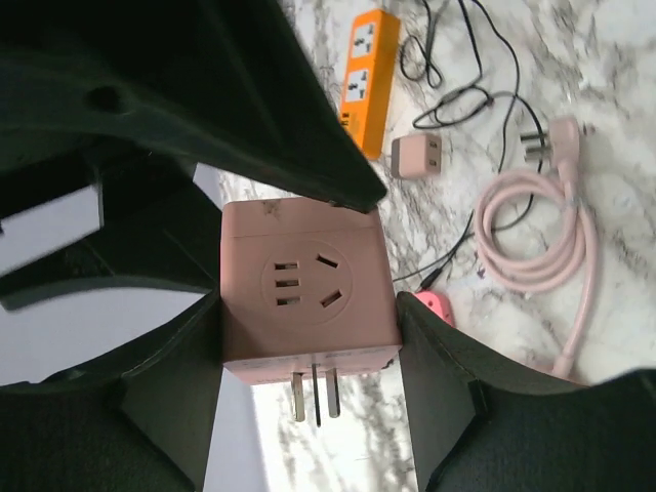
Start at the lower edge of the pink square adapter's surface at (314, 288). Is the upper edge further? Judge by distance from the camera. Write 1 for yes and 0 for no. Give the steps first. Normal (right, down, forward): [0.01, -0.40, -0.92]
Result: 1
